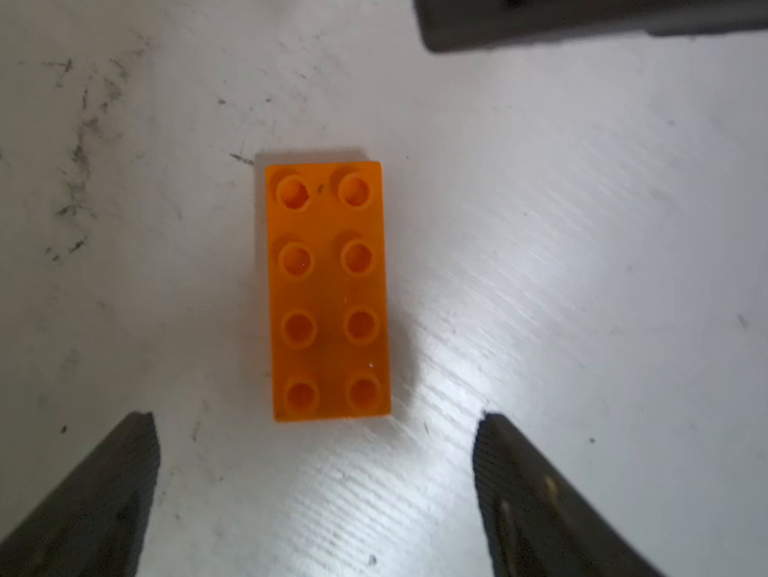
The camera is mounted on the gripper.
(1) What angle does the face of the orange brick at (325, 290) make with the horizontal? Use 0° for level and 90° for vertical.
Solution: 2 deg
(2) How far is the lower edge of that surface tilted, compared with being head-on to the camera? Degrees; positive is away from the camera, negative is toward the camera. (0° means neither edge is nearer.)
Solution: 12
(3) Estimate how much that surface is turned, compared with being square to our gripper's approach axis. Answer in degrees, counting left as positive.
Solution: -1
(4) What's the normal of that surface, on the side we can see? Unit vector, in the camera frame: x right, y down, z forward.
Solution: (0.17, 0.20, -0.97)
